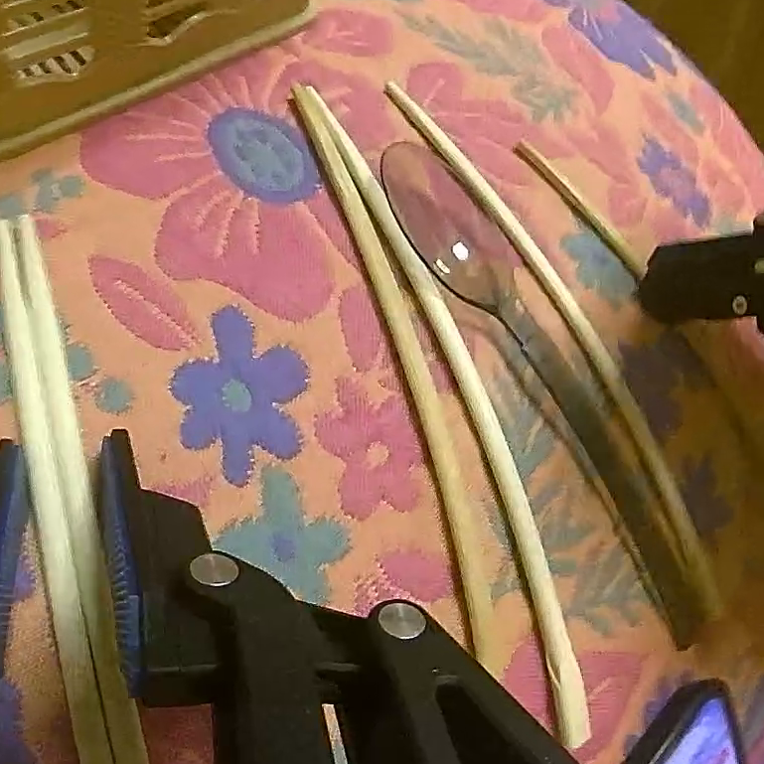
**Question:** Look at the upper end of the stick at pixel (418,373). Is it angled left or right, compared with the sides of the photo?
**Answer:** left

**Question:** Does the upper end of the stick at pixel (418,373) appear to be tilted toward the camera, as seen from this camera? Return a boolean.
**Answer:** false

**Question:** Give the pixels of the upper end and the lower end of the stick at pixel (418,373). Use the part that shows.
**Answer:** (293,87) and (488,675)

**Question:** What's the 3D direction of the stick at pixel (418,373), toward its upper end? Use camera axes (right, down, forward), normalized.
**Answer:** [-0.32, -0.92, 0.24]

